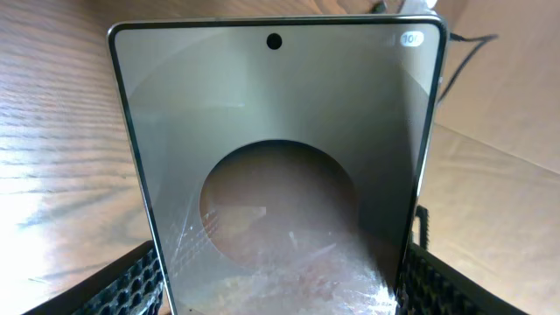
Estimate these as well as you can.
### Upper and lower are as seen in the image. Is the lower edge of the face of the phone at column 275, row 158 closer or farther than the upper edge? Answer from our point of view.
Farther

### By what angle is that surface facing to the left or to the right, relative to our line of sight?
2° to the left

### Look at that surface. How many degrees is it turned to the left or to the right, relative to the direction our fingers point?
1° to the left

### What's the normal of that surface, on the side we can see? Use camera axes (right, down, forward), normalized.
x=-0.02, y=0.39, z=-0.92

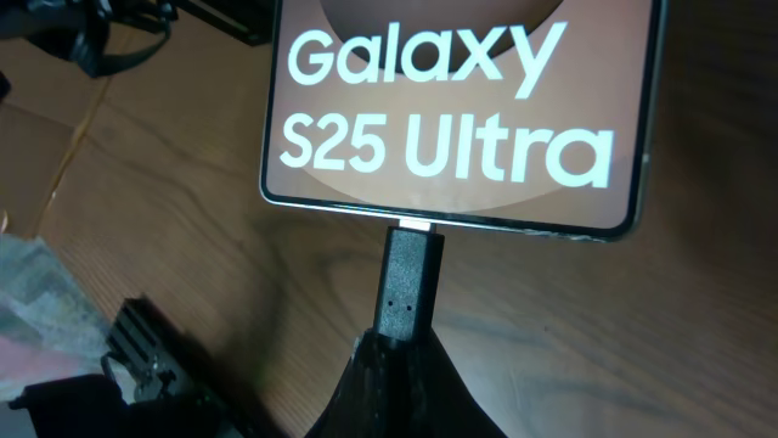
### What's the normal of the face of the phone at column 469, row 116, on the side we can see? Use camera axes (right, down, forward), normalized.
x=-0.35, y=-0.03, z=-0.94

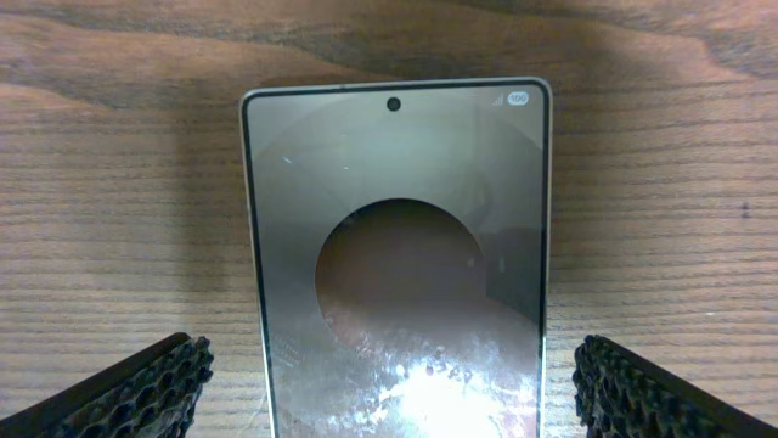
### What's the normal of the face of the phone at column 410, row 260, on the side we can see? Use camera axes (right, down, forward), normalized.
x=-0.02, y=0.19, z=-0.98

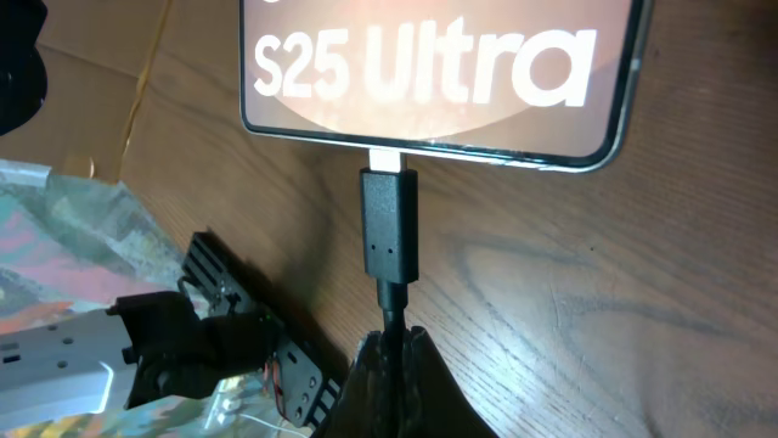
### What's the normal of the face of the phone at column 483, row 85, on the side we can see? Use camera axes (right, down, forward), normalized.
x=-0.43, y=0.20, z=-0.88

